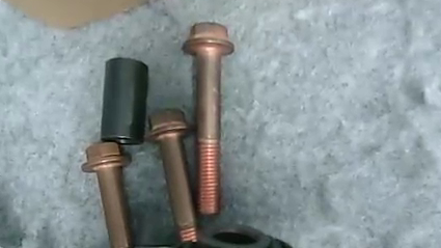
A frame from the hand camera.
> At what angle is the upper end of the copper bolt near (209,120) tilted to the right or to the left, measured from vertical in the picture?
0°.
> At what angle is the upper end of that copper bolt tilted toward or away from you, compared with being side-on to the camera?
8° away from me.
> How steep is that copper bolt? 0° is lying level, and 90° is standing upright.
6°.
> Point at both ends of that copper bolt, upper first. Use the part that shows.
(208,23) and (209,214)
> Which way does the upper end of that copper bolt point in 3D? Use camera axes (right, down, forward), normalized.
(0.00, -0.99, 0.13)
